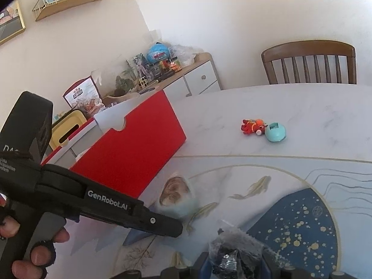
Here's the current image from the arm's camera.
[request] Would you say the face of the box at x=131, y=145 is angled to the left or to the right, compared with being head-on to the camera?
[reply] Right.
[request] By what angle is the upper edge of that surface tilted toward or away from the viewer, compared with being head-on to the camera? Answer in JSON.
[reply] {"direction": "away", "degrees": 5}
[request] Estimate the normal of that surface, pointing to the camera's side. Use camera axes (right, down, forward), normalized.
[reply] [0.75, -0.07, -0.66]
